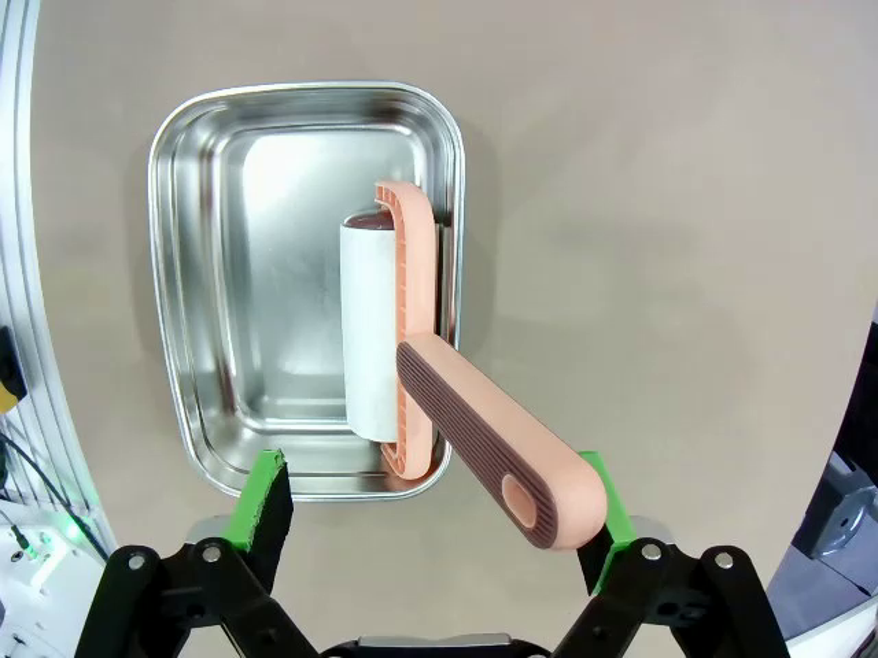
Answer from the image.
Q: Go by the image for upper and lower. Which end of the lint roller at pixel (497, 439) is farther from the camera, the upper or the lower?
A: The upper end.
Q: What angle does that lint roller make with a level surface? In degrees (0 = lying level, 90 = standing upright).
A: 75 deg.
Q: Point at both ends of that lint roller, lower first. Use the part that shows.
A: (591, 538) and (404, 339)
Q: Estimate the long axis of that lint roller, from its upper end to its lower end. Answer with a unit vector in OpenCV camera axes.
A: (0.35, 0.29, -0.89)
